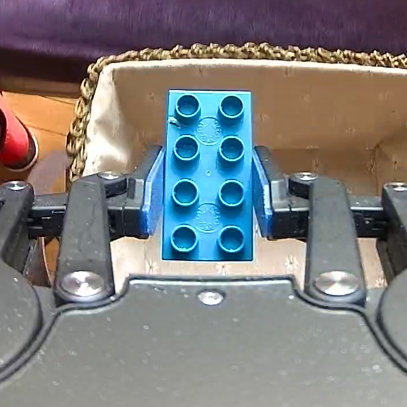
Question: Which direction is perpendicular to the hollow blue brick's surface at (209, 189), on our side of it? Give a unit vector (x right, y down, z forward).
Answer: x=-0.08, y=-0.19, z=-0.98

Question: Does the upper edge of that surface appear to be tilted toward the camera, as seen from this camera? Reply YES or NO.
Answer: NO

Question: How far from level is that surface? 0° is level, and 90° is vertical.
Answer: 14 degrees

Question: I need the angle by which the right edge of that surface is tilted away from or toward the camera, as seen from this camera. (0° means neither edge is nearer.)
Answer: 4 degrees toward the camera

